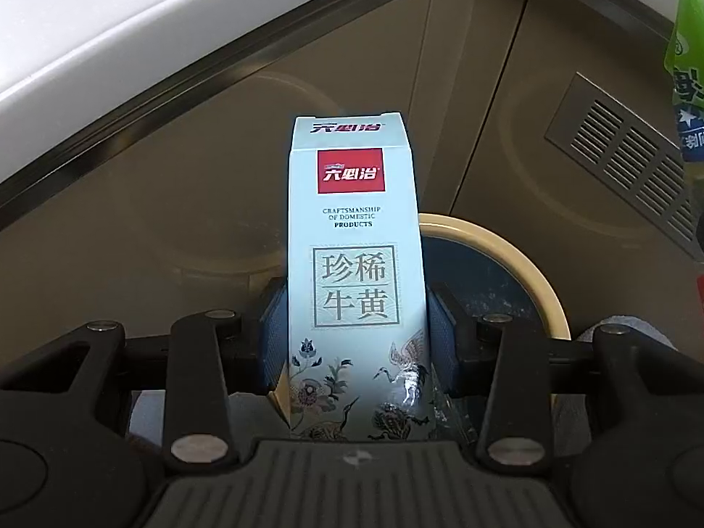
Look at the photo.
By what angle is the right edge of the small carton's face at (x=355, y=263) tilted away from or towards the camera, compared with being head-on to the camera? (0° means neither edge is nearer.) 0°
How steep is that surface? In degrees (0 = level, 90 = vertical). 10°
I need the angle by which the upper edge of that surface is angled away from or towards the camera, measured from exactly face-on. 18° away
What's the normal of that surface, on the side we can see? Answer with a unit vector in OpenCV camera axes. [-0.01, -0.31, -0.95]
